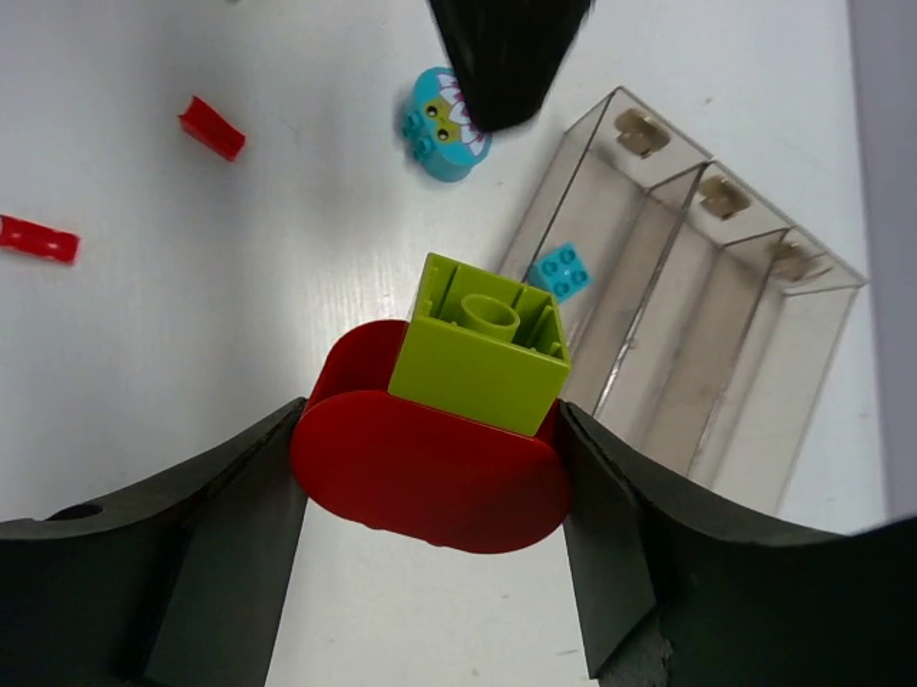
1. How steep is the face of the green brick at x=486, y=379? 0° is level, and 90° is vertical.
41°
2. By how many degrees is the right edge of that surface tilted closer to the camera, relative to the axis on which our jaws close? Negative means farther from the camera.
3
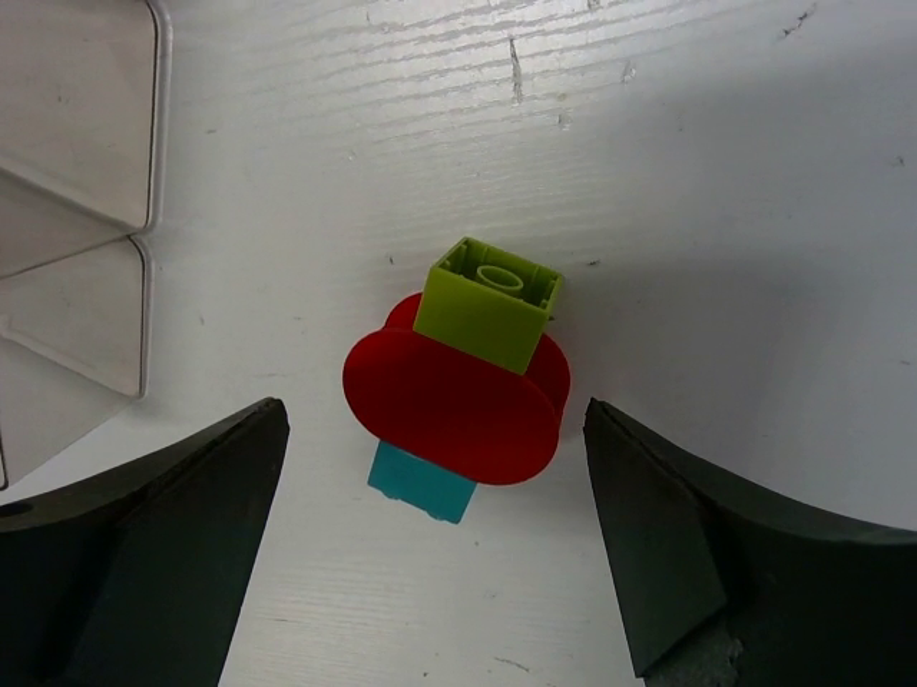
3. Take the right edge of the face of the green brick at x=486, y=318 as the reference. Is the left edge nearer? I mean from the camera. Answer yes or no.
no
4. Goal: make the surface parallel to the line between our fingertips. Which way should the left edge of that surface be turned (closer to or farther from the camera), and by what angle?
turn it closer to the camera by 14°
